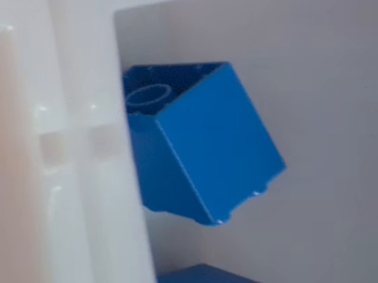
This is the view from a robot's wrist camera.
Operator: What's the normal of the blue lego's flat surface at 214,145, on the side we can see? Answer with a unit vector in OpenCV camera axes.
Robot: [0.76, 0.06, -0.64]
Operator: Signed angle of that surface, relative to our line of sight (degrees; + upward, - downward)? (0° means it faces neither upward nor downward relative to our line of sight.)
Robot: -6
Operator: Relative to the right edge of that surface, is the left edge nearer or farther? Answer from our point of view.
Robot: nearer
